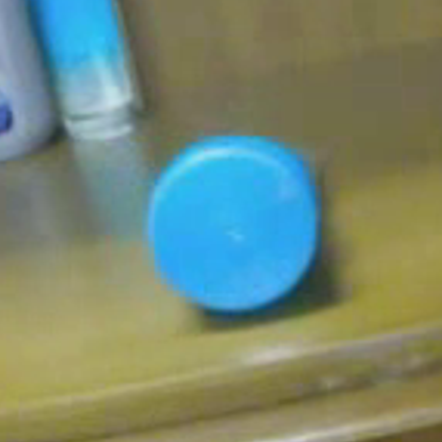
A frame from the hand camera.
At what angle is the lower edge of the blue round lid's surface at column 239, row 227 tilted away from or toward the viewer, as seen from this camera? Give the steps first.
Normal (right, down, forward): x=-0.08, y=0.13, z=-0.99
Result: 8 degrees away
